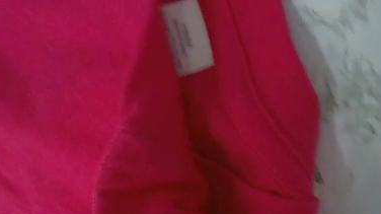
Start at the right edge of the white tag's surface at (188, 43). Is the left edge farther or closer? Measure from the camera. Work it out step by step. Normal (right, down, forward): [-0.42, -0.04, -0.90]
Result: Farther
